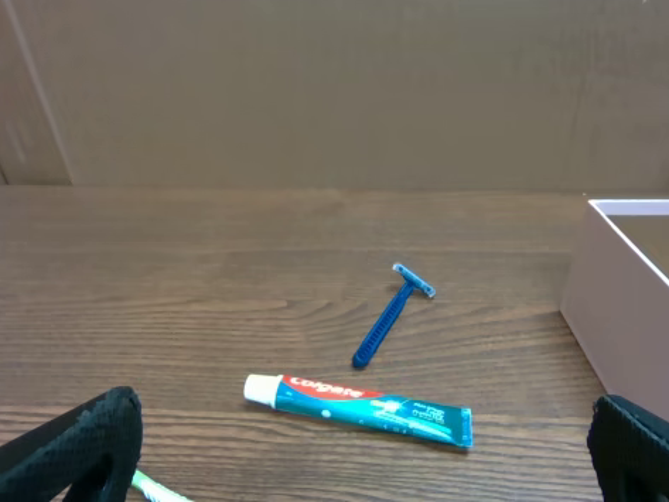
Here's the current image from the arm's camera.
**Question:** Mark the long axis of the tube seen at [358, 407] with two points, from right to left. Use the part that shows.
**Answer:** [473, 430] and [245, 385]

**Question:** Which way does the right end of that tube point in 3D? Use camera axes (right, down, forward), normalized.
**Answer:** x=0.97, y=0.15, z=-0.20

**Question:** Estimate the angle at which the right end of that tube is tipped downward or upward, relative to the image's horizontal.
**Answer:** down by 11°

